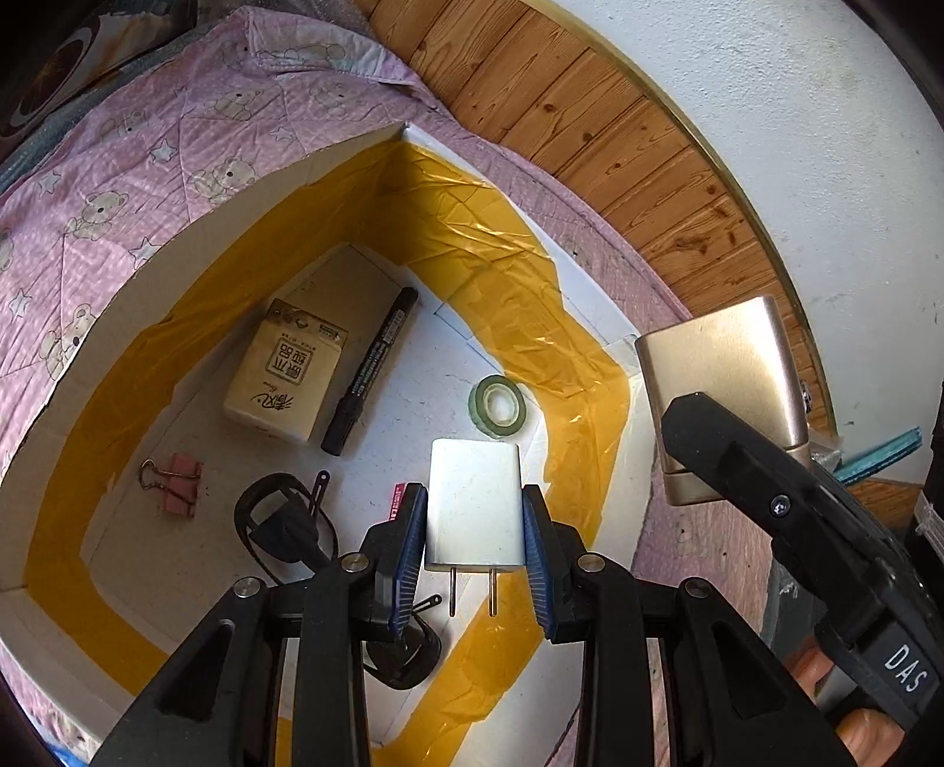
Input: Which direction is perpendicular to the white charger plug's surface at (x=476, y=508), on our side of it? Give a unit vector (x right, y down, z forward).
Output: [0.07, -0.65, -0.76]
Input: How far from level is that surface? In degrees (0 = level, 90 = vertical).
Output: 32°.
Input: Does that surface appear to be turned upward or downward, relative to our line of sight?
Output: Up.
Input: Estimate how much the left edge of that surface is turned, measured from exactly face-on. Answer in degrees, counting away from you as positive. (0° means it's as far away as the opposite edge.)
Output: -5
